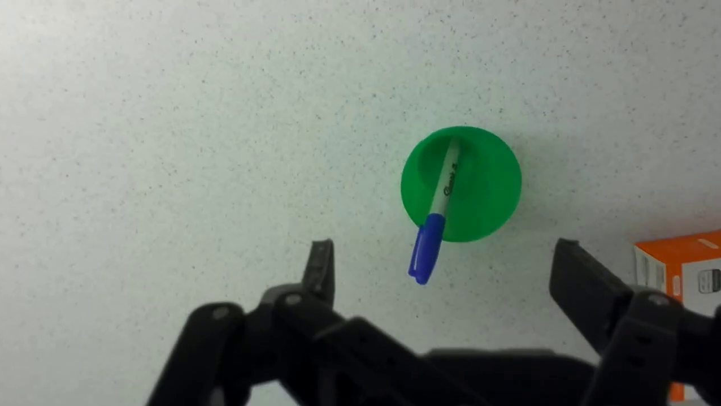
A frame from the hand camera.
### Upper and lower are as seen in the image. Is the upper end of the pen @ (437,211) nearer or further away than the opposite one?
Further away

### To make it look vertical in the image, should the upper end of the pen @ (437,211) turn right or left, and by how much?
Turn it 16° left

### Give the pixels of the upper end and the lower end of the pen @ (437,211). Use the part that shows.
(458,138) and (416,283)

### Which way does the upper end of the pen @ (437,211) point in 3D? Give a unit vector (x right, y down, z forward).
(0.32, -0.73, 0.60)

